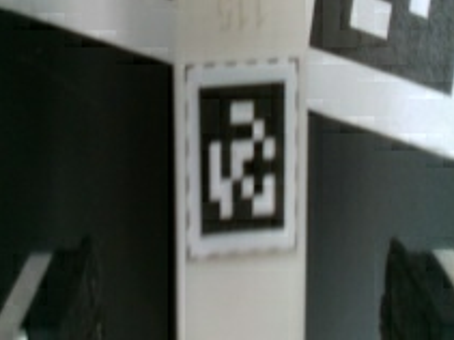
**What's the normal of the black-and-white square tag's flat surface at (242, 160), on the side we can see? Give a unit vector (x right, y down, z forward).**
x=0.09, y=0.33, z=-0.94

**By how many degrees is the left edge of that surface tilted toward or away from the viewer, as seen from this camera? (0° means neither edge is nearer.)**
8 degrees toward

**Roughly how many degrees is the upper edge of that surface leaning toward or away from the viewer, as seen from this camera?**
18 degrees toward

